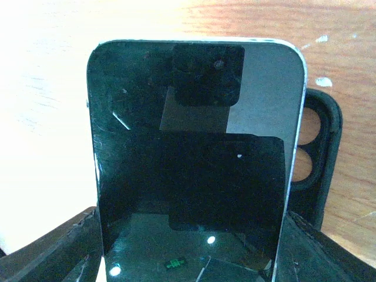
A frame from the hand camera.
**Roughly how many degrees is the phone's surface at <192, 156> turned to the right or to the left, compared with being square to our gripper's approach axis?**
0 degrees

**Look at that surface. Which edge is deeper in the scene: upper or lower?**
The lower edge

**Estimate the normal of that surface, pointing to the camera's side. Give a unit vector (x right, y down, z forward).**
x=-0.01, y=0.24, z=-0.97

